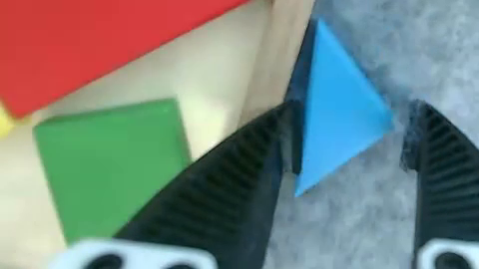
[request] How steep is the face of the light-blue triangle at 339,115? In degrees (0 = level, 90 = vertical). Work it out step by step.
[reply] Normal (right, down, forward): (-0.17, 0.33, -0.93)
Up: (-0.15, 0.37, -0.92)
Result: 3°.
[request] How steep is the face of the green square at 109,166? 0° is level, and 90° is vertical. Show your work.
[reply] Normal (right, down, forward): (-0.12, 0.37, -0.92)
Up: (-0.15, 0.37, -0.92)
Result: 2°.
